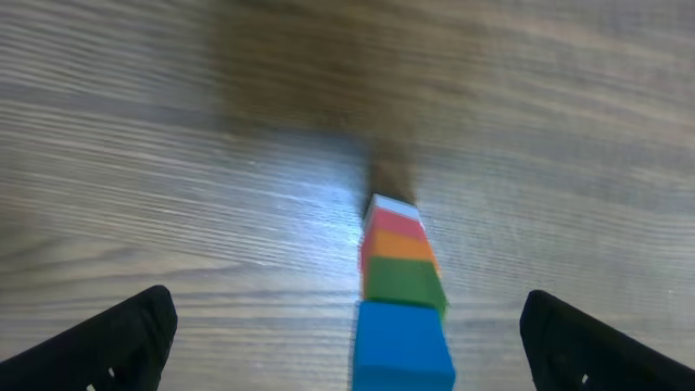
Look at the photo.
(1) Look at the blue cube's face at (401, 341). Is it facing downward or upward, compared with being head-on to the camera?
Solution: Up
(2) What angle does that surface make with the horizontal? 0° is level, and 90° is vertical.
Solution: 84°
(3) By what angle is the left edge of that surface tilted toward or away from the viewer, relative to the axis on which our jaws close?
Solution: Toward by 3°
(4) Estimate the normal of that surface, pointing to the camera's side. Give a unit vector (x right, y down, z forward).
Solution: x=0.07, y=-0.92, z=-0.40
